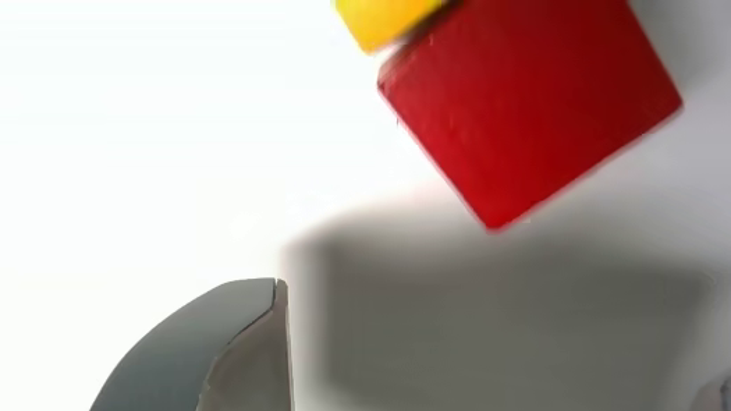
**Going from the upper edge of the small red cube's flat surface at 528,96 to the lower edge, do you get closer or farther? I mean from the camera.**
Farther

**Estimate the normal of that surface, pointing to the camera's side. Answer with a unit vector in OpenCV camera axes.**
x=-0.06, y=0.32, z=-0.95

